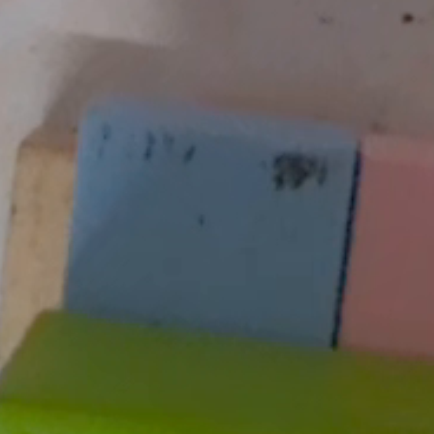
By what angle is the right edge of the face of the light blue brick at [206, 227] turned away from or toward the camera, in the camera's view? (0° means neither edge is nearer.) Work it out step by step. Normal (right, down, forward): [-0.06, 0.14, -0.99]
Result: Toward by 4 degrees.
